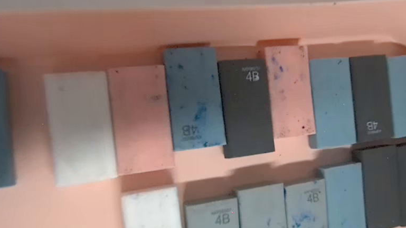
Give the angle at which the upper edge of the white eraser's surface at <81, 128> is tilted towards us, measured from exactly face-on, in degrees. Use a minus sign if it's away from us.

0

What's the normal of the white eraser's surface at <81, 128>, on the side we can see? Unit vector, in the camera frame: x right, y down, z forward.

x=0.23, y=-0.04, z=-0.97

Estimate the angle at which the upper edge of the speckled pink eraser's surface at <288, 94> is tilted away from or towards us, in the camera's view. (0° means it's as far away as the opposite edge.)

away by 6°

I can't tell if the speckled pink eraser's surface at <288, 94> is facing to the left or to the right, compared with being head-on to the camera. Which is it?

right

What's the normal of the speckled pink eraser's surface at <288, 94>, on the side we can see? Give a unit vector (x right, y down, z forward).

x=0.25, y=-0.04, z=-0.97

